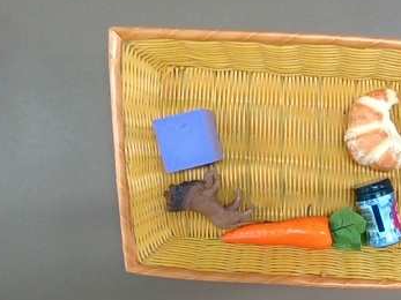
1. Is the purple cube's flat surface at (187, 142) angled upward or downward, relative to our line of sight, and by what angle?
2° up.
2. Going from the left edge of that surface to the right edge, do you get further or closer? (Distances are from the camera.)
Closer.
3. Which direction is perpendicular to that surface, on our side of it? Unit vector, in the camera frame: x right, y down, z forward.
[-0.16, -0.02, -0.99]
